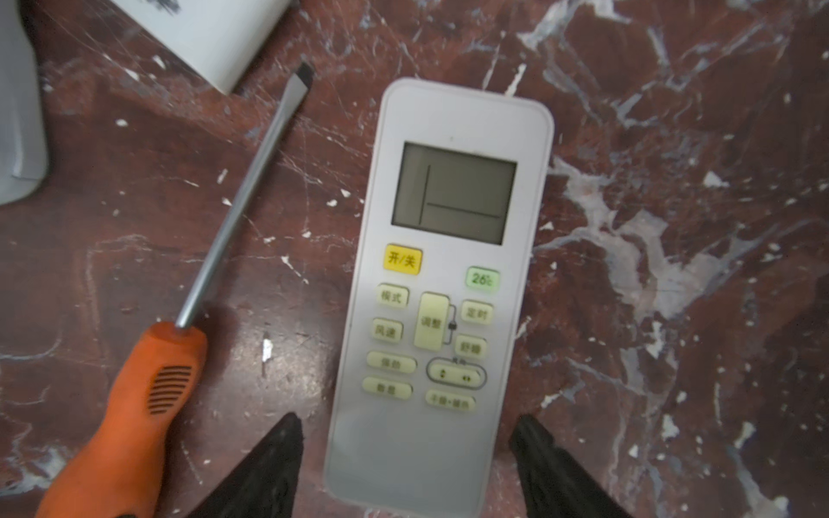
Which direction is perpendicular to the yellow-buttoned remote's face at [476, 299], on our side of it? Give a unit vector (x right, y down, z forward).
[-0.05, 0.06, -1.00]
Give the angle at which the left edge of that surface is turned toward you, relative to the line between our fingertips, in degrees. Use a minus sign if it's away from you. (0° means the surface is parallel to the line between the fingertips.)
-5
